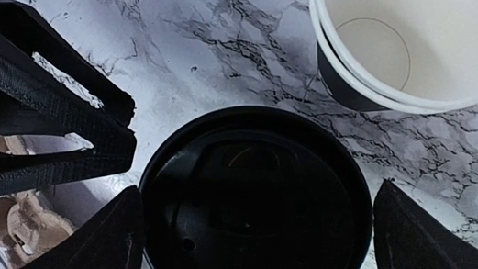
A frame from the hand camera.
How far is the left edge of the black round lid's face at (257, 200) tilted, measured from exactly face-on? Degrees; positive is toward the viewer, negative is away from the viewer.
-4
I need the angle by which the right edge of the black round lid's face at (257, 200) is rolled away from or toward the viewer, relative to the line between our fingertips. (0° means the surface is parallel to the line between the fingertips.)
Toward by 4°
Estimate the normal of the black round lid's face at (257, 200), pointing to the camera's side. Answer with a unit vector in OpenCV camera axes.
[-0.13, 0.04, -0.99]
